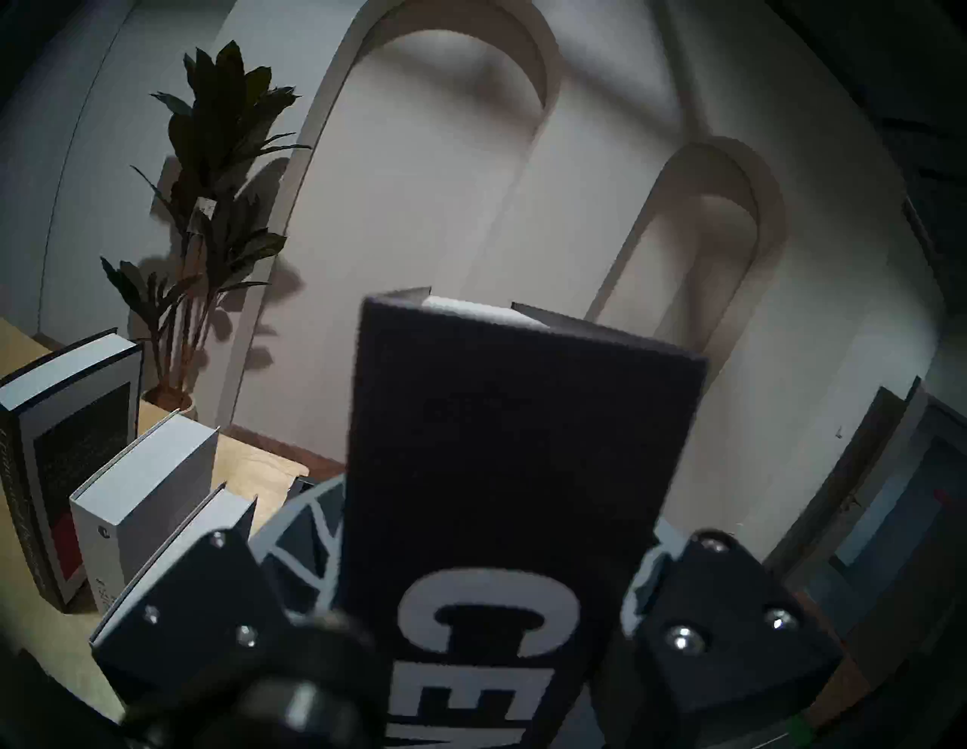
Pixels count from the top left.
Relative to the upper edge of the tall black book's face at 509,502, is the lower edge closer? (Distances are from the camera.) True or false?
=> False
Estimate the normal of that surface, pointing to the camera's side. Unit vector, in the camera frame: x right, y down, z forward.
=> [0.05, 0.13, -0.99]
